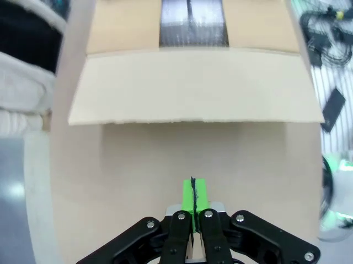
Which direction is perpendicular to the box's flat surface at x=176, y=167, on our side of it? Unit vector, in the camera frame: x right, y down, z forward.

(-0.07, -0.12, -0.99)

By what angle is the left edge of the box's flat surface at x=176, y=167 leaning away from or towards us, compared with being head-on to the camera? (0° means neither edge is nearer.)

4° away from us.

